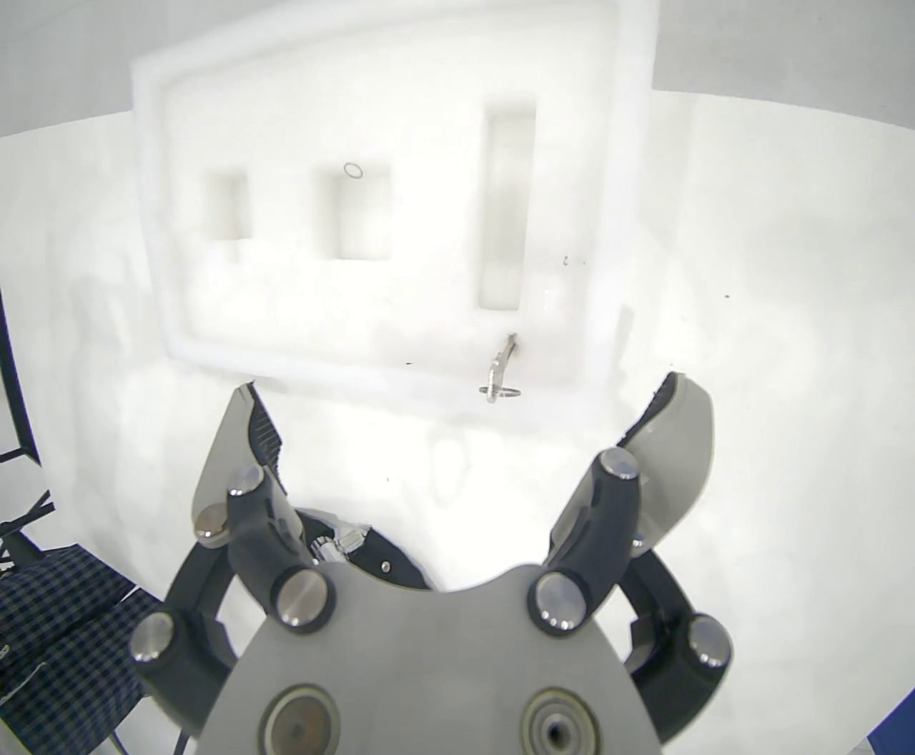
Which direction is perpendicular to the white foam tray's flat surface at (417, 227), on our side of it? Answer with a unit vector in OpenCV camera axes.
(-0.25, 0.26, -0.93)

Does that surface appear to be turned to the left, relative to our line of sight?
yes

